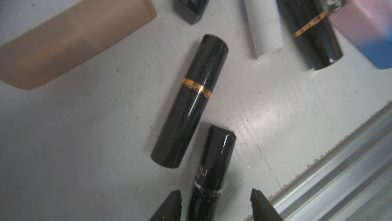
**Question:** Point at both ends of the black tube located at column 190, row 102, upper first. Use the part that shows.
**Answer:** column 217, row 37 and column 163, row 166

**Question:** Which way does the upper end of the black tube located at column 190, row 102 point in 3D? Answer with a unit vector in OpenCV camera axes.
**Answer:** (0.41, -0.91, -0.04)

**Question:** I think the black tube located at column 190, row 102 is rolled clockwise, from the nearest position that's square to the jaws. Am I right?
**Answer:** yes

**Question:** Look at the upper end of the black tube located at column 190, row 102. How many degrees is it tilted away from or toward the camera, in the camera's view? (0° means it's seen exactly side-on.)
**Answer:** toward by 1 degree

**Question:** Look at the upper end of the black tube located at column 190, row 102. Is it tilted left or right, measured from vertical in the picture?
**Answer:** right

